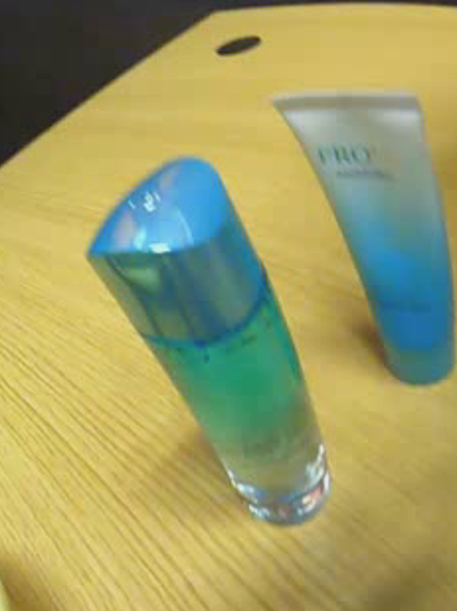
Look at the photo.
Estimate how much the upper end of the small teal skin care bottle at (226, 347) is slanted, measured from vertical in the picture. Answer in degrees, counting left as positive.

27

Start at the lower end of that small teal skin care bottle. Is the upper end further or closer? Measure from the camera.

closer

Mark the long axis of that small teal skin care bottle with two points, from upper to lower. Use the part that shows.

(128, 181) and (298, 521)

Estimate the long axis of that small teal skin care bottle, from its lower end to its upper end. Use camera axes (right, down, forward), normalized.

x=-0.32, y=-0.72, z=-0.61

